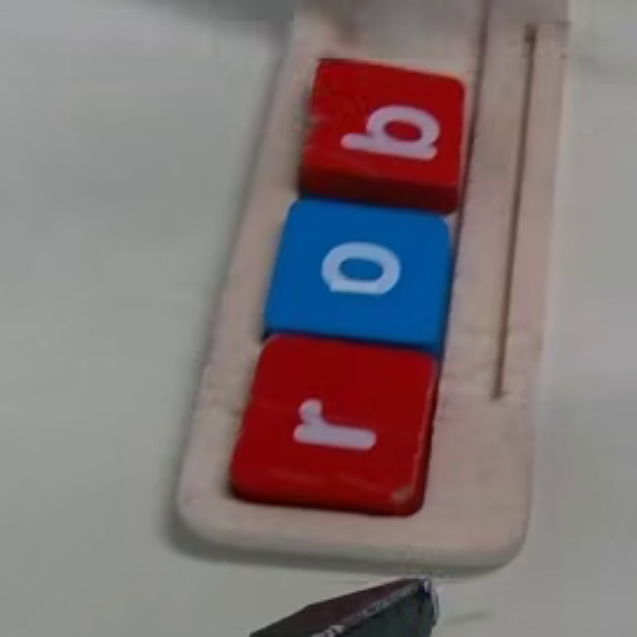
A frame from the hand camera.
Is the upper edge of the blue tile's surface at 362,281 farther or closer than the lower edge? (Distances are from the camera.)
Farther.
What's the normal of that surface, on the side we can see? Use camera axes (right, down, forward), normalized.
(-0.10, -0.58, -0.81)
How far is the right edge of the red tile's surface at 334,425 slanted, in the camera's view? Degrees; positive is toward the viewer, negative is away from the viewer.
5
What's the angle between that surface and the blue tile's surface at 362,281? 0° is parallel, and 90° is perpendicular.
1 degree.
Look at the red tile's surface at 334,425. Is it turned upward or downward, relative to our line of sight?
Up.
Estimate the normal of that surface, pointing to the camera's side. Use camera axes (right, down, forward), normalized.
(-0.08, -0.59, -0.80)
